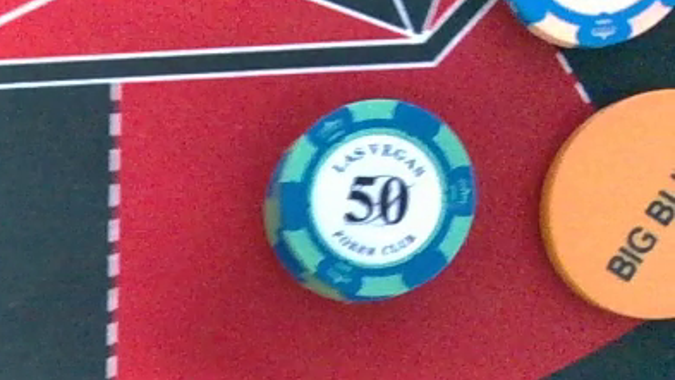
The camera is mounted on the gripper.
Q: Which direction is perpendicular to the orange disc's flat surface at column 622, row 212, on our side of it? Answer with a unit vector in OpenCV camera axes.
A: (0.30, -0.07, -0.95)
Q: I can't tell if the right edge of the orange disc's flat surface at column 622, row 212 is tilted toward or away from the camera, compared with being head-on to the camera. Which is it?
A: away from the camera
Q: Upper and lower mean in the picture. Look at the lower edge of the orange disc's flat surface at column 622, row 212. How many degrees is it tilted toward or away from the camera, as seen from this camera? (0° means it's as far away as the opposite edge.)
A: 1° toward the camera
